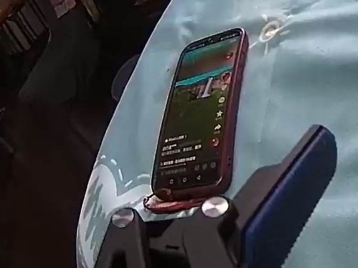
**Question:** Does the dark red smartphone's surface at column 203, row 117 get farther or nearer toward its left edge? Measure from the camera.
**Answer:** Farther

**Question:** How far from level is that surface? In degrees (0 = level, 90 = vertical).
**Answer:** 3 degrees

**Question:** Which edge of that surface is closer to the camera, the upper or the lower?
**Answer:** The lower edge

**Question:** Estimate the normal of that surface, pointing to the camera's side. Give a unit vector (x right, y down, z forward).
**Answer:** x=-0.62, y=-0.52, z=-0.59

